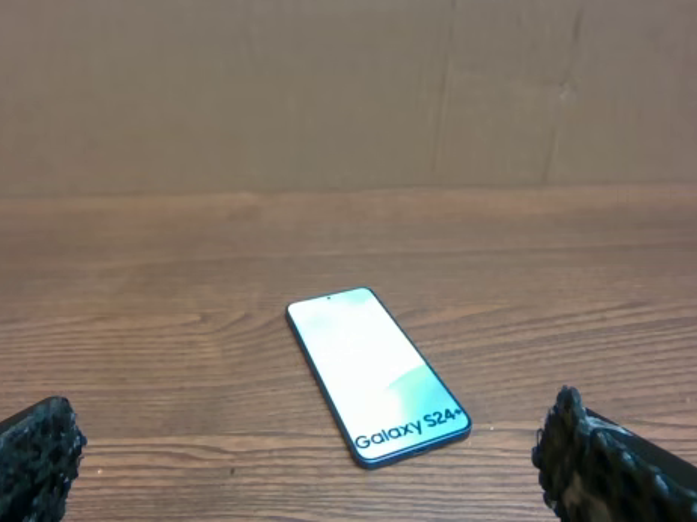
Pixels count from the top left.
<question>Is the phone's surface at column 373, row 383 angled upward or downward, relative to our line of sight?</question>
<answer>upward</answer>
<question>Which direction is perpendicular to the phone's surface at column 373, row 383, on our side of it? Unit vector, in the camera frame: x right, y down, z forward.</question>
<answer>x=0.00, y=-0.84, z=-0.54</answer>
